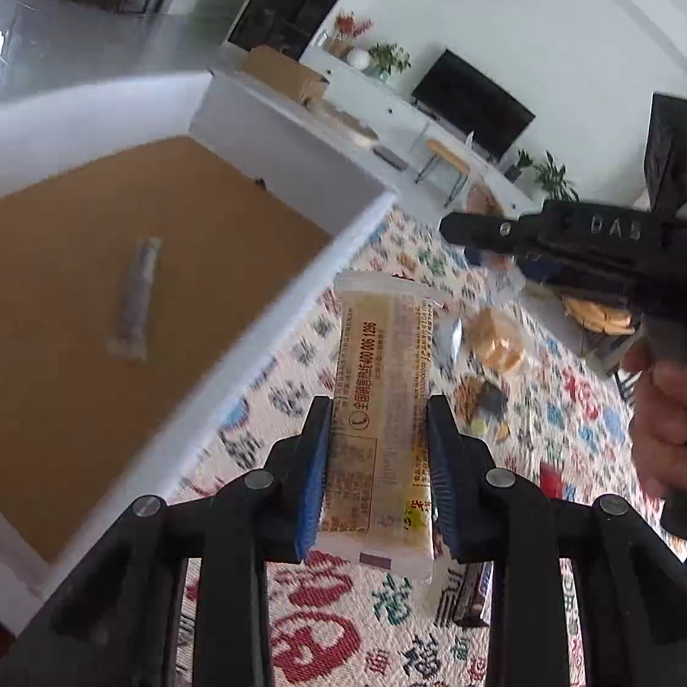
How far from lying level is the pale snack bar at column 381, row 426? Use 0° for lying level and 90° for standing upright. 14°
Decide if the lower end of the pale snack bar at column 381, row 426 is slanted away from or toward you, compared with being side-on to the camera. toward
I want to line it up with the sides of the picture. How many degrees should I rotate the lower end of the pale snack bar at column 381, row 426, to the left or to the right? turn it right by 4°
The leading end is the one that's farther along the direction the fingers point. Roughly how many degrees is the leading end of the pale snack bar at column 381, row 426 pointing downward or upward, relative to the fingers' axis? up by 42°
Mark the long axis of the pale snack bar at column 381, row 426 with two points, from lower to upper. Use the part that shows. column 370, row 578 and column 390, row 273
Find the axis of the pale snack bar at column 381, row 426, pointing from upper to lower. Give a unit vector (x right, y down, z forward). (-0.11, 0.88, -0.46)
